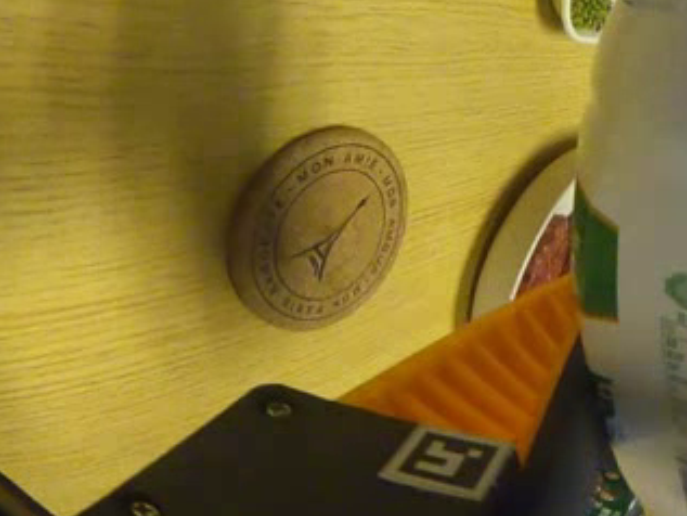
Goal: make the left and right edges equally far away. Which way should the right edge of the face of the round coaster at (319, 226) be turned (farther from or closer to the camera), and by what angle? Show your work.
Normal (right, down, forward): [0.76, 0.31, -0.58]
Result: Turn it 50 degrees closer to the camera
